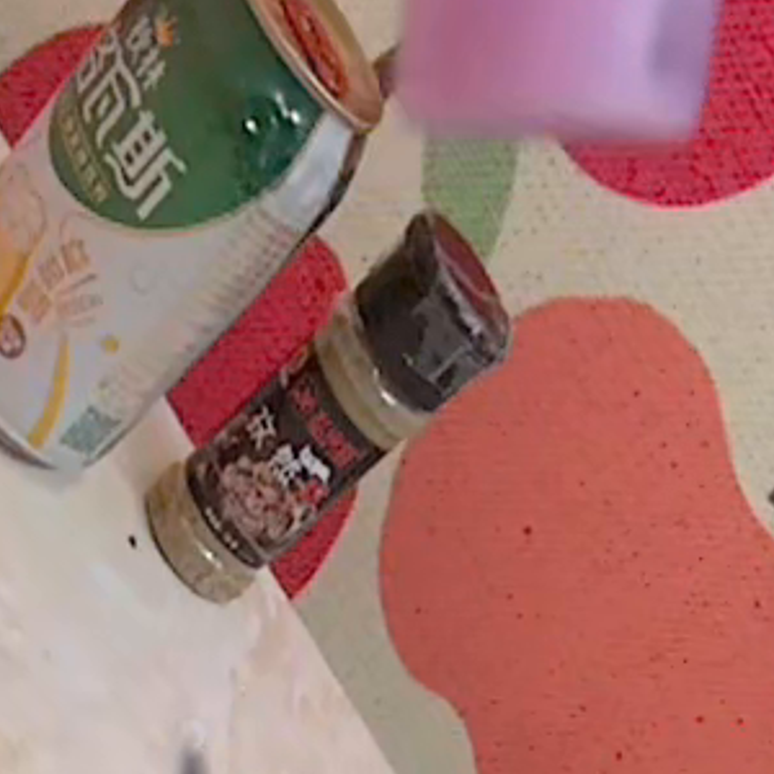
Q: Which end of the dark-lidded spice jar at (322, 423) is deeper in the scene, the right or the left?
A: The left end
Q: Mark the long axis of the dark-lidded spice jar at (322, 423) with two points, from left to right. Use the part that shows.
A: (173, 571) and (483, 263)
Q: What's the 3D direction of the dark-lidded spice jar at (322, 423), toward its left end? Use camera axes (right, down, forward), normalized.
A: [-0.74, 0.60, 0.31]
